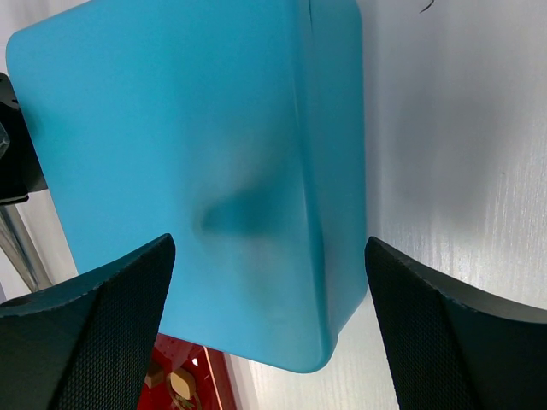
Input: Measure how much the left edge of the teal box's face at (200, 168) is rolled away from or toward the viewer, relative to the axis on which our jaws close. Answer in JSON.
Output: {"direction": "away", "degrees": 28}
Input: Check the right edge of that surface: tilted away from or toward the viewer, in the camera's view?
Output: toward
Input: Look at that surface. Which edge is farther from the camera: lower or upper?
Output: the lower edge
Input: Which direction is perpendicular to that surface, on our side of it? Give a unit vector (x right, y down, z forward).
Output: (-0.47, 0.28, -0.83)
